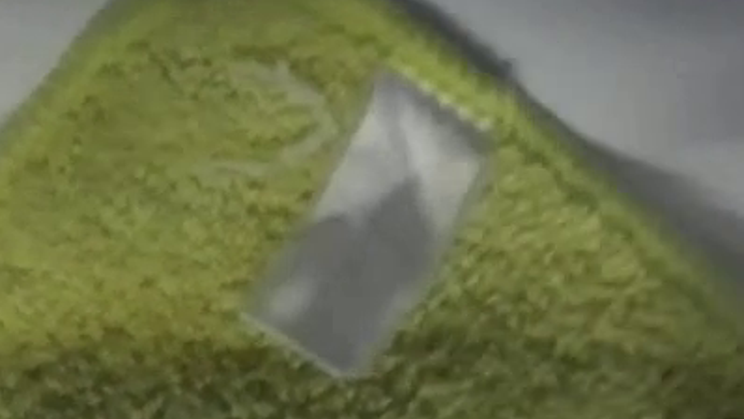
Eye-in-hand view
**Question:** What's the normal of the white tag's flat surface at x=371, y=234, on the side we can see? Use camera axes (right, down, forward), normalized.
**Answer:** x=0.11, y=0.40, z=-0.91

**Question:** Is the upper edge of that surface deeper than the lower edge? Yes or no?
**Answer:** no

